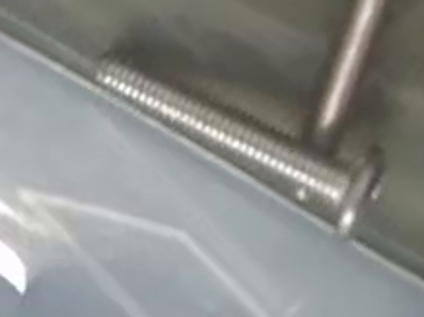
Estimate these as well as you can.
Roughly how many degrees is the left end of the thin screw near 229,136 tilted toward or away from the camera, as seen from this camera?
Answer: 0 deg
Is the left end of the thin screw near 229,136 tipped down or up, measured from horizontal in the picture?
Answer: up
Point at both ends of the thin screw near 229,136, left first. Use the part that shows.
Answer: 95,70 and 368,204
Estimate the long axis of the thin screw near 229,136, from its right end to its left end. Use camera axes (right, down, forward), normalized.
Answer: (-0.91, -0.41, 0.00)
